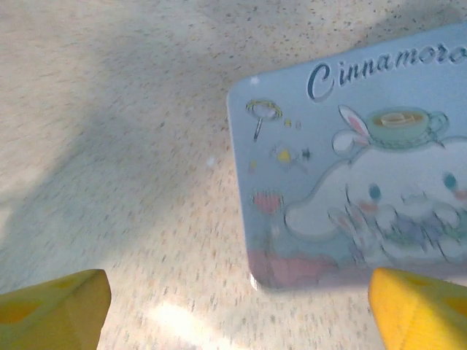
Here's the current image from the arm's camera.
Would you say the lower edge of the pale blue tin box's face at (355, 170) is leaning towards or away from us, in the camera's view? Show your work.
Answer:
Normal (right, down, forward): [-0.27, -0.17, -0.95]
Result: towards us
